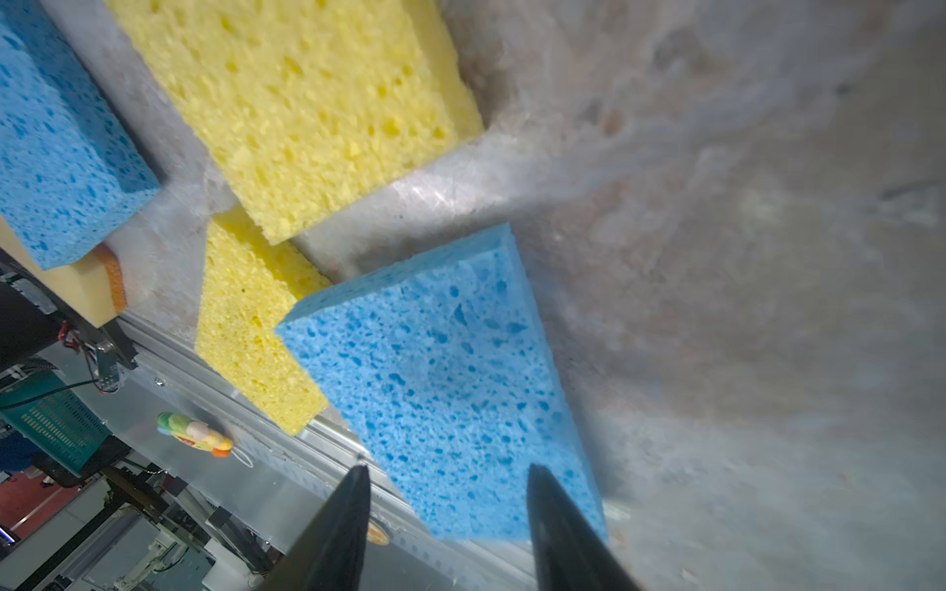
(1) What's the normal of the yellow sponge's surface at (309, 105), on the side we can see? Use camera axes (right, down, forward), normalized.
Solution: x=-0.33, y=0.55, z=-0.77
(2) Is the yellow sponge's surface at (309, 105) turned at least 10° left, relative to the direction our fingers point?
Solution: Yes.
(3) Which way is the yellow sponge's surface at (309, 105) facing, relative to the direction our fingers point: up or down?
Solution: Down.
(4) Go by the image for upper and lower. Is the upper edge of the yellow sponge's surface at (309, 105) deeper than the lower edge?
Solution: No.
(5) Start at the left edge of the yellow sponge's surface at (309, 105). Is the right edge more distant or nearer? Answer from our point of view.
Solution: Nearer.
